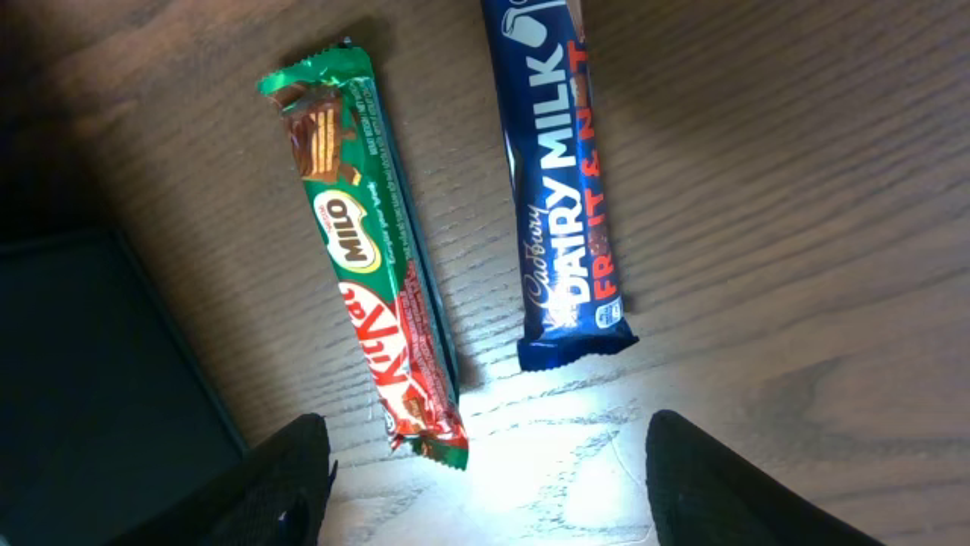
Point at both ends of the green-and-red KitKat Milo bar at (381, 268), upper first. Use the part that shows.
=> (316, 51) and (444, 475)
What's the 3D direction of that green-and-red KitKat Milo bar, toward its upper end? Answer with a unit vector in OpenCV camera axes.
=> x=-0.25, y=-0.95, z=-0.21
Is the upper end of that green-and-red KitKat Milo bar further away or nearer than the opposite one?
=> nearer
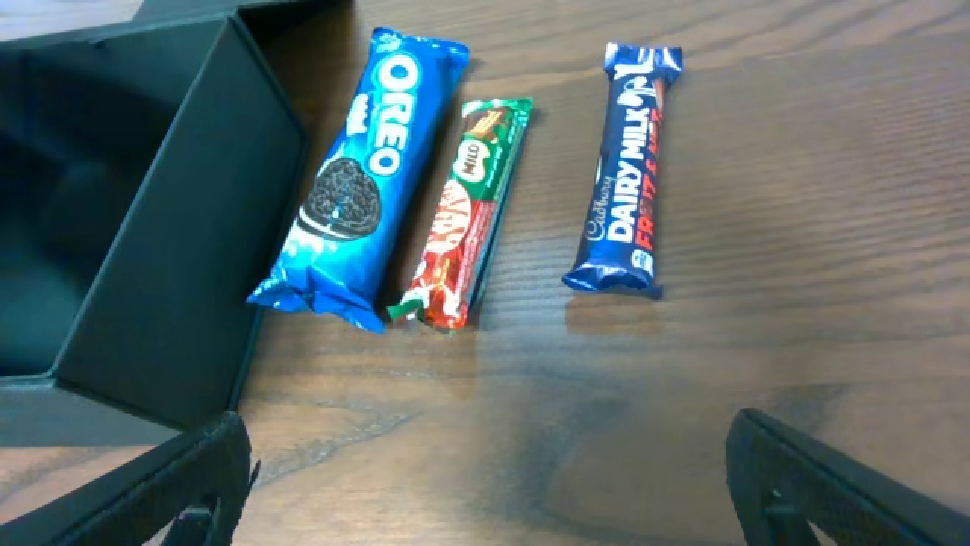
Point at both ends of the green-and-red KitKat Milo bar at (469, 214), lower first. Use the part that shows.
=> (433, 331) and (507, 91)
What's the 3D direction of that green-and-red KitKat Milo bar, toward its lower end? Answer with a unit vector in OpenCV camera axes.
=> x=-0.23, y=0.85, z=-0.48
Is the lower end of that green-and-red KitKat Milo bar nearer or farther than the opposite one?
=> nearer
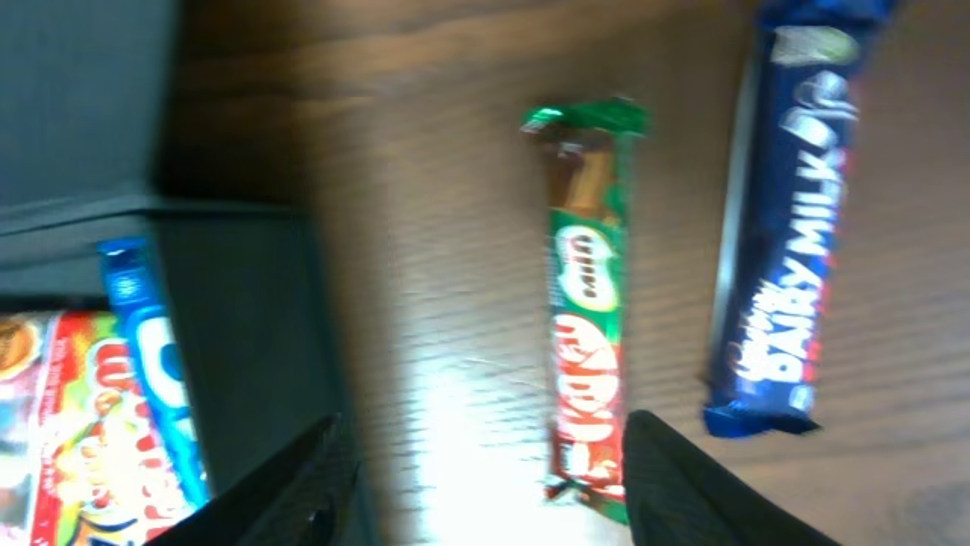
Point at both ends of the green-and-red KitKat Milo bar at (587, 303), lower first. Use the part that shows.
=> (584, 516) and (590, 100)
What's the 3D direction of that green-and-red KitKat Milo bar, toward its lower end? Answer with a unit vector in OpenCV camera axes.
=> x=0.00, y=1.00, z=0.07
